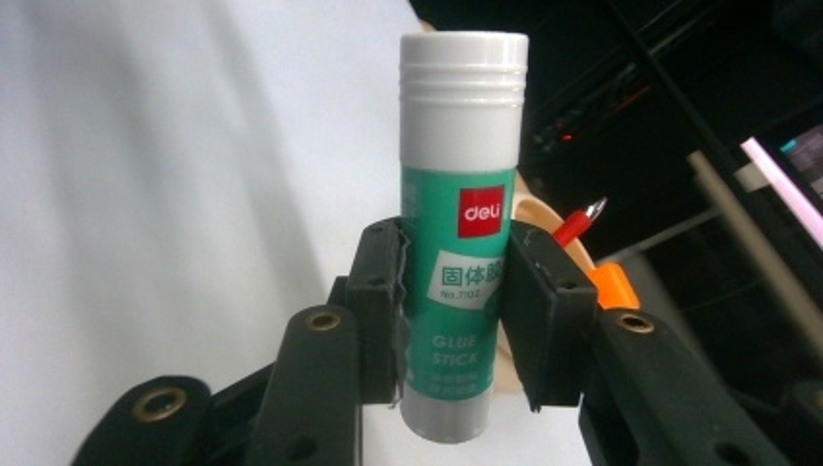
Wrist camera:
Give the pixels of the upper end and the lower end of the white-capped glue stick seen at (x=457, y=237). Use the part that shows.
(x=466, y=33) and (x=447, y=442)
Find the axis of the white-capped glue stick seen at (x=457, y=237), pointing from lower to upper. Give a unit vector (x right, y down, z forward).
[0.01, -0.94, -0.34]
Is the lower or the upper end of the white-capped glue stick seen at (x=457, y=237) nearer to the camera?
upper
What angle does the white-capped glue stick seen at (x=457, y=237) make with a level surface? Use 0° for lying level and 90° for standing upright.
41°
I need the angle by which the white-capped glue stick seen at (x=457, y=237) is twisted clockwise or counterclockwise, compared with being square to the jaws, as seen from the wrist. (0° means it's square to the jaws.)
0°
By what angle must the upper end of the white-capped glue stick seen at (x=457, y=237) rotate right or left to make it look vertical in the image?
turn it 3° left
